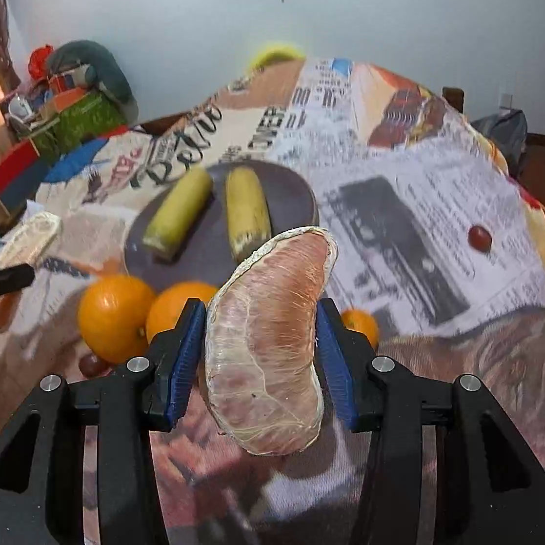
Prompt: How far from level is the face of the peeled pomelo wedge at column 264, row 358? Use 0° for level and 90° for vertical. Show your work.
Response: Normal (right, down, forward): (0.29, -0.38, -0.88)
Up: (-0.14, -0.64, -0.76)
Result: 30 deg.

